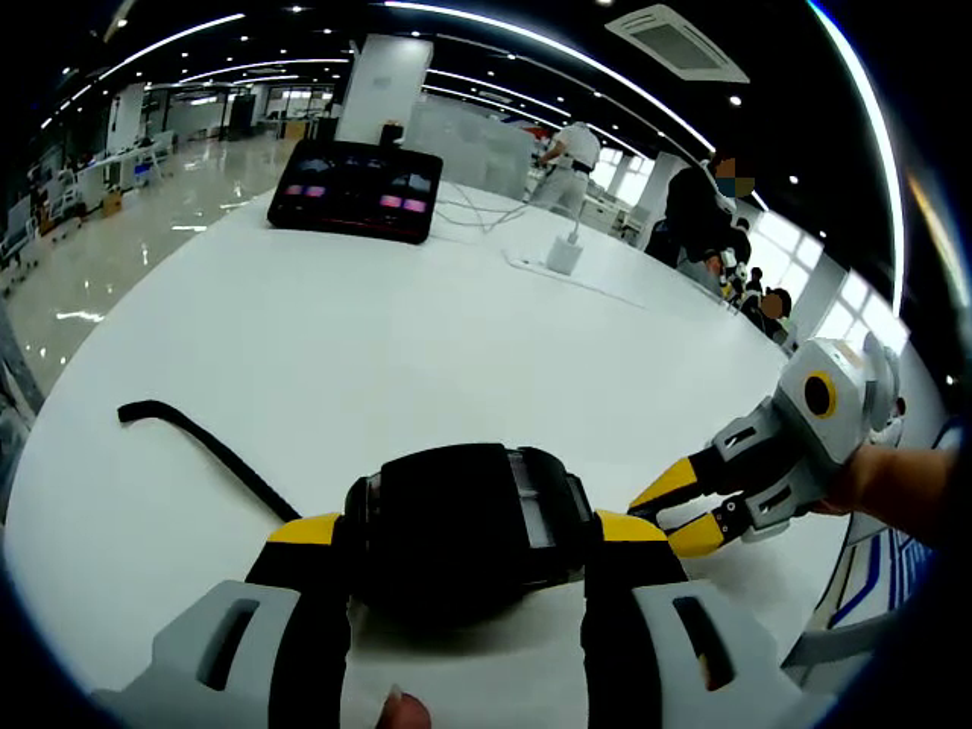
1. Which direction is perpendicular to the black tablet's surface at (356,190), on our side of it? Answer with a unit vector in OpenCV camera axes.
x=0.34, y=0.02, z=-0.94
